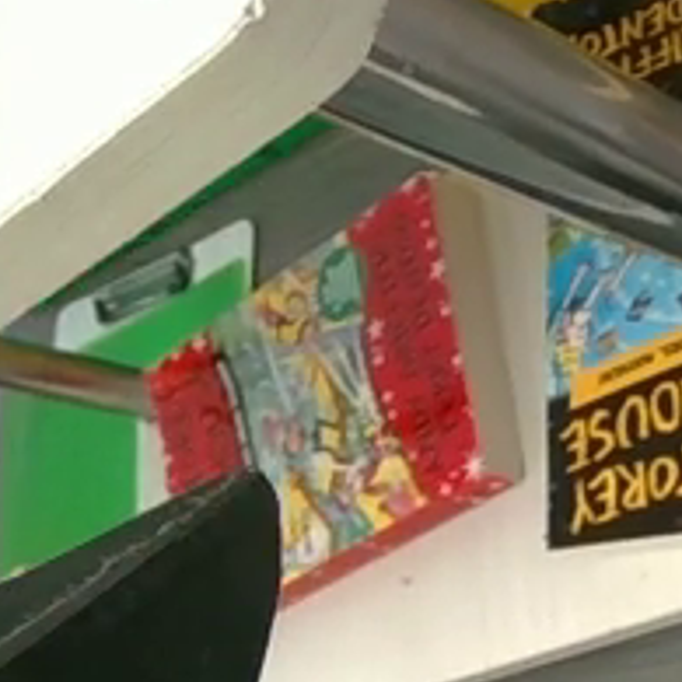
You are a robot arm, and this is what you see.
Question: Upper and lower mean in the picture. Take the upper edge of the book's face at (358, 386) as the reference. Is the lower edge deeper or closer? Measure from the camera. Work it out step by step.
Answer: Normal (right, down, forward): (-0.79, -0.17, -0.59)
Result: Closer.

